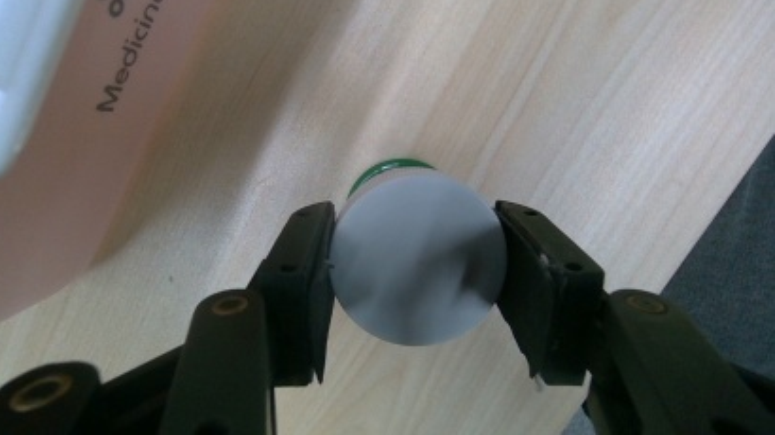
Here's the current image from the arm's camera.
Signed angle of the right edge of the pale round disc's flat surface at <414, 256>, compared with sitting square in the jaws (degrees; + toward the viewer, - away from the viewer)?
-3
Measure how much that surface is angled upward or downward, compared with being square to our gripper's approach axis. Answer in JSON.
{"direction": "up", "degrees": 12}
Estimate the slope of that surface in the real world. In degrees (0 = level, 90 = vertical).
5 degrees
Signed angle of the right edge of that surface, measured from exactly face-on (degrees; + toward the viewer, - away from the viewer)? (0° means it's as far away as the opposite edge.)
-9
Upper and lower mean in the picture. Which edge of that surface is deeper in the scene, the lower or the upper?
Lower
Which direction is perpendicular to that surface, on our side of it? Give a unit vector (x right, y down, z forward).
x=0.09, y=0.12, z=-0.99
